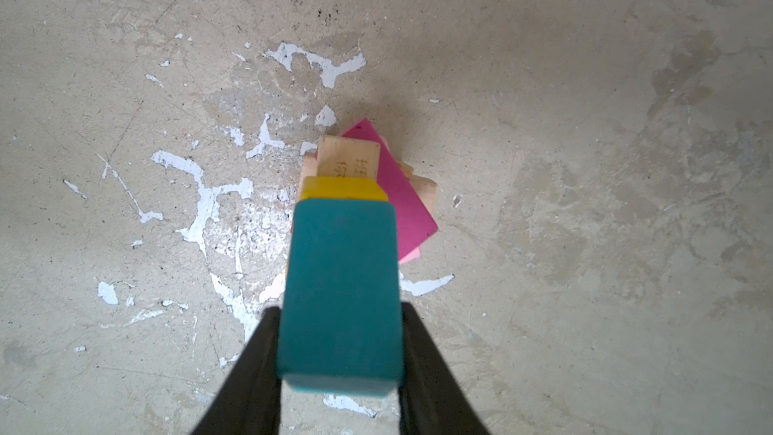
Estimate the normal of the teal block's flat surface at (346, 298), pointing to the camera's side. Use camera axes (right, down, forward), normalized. x=0.13, y=-0.42, z=-0.90
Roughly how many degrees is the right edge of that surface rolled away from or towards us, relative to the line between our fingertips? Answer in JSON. {"direction": "none", "degrees": 0}
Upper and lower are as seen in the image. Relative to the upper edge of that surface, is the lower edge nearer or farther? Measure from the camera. Nearer.
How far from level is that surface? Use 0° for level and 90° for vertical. 42 degrees.
